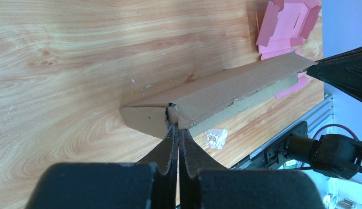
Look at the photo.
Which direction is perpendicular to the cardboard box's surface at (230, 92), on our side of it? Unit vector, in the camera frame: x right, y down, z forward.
[0.14, -0.68, -0.72]
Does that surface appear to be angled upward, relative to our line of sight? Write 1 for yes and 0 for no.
1
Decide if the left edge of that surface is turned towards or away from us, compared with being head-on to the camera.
Towards.
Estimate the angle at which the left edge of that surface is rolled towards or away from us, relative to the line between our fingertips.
7 deg towards.
